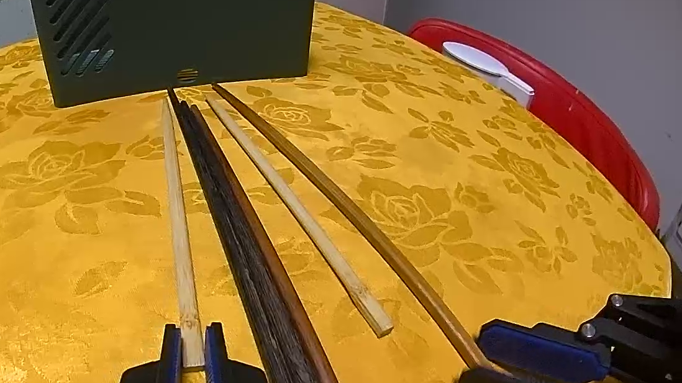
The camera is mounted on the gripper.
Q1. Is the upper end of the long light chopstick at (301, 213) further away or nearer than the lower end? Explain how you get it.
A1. Ends: upper (207, 97); lower (385, 335)
Axis, lower to upper (right, down, forward): x=-0.55, y=-0.60, z=0.58
Result: Further away.

